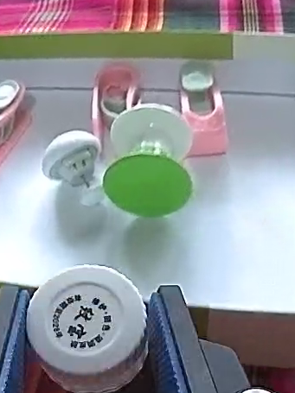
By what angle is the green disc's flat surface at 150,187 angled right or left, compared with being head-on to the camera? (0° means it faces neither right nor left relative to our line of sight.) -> 7° left
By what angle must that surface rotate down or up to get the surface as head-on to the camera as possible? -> turn it 43° up
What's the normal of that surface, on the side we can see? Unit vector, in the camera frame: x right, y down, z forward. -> x=-0.09, y=0.69, z=-0.72
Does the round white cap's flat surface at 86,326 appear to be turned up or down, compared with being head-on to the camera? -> up
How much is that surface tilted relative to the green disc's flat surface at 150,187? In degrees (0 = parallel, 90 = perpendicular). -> 69°
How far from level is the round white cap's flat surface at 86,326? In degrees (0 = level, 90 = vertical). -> 17°
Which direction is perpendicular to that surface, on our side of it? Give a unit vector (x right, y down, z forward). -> x=-0.04, y=-0.43, z=-0.90
